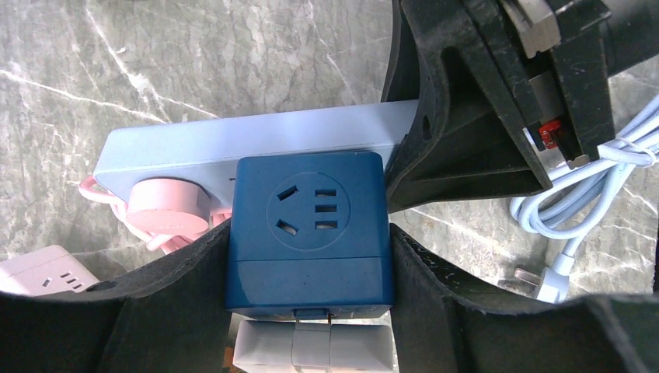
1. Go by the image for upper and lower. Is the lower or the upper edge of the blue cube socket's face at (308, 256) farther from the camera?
the upper edge
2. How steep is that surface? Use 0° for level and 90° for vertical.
25°
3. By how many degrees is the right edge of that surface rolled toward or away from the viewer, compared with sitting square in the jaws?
toward the viewer by 3°
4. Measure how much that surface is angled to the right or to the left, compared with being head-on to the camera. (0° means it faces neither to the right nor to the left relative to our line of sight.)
to the left by 6°
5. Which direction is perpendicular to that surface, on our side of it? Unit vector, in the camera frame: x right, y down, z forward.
x=-0.04, y=-0.41, z=-0.91
